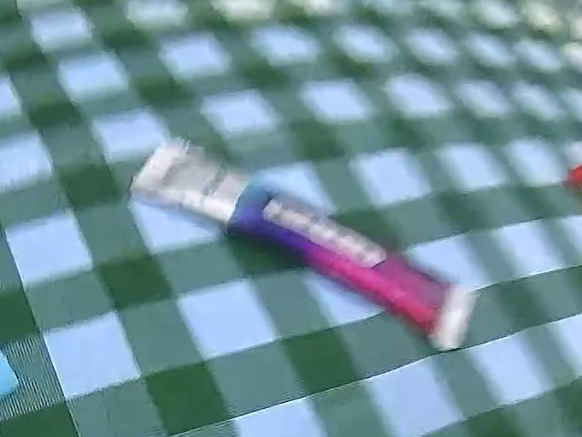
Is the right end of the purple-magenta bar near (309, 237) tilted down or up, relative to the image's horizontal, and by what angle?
down by 27 degrees
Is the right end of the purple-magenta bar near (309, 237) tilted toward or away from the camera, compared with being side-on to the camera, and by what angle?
toward the camera by 5 degrees
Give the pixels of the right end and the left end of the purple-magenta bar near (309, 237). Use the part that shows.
(469, 329) and (140, 162)
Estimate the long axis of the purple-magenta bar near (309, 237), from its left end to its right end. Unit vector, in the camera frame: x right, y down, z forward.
[0.90, 0.43, -0.11]
